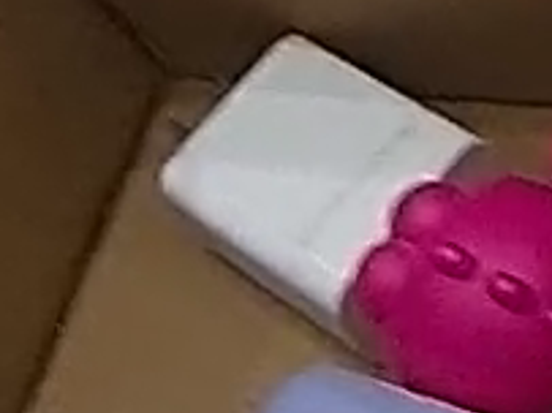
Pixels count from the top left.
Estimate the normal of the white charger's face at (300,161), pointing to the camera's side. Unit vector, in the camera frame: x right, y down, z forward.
x=-0.47, y=-0.51, z=-0.72
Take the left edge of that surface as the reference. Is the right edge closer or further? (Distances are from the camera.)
closer
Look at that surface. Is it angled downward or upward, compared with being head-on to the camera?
upward
